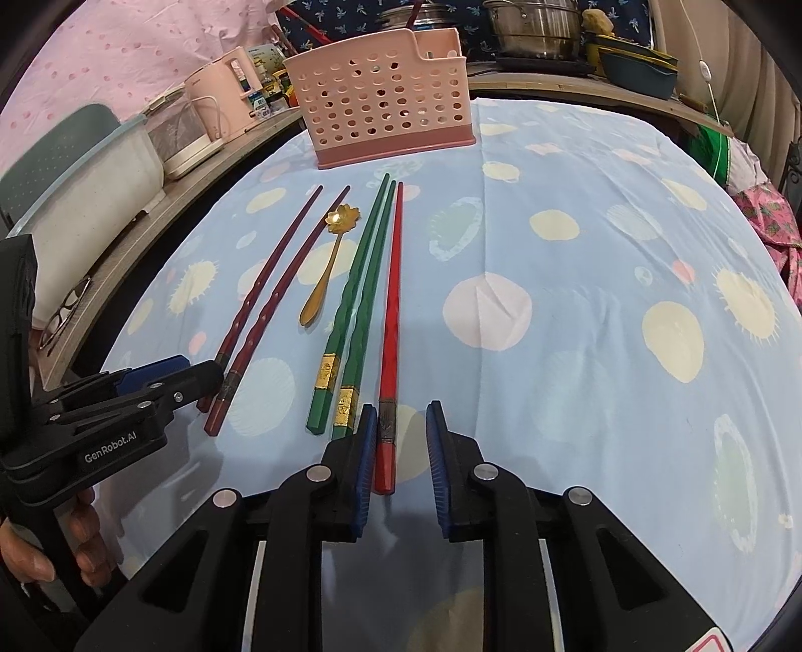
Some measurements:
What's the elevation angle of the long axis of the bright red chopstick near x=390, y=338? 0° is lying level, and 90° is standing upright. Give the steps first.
Ends: lower x=383, y=494; upper x=400, y=182
Axis, upper to lower (right, down, forward): x=-0.03, y=0.78, z=-0.62
Up: x=-0.22, y=-0.60, z=-0.77
Result: 1°.
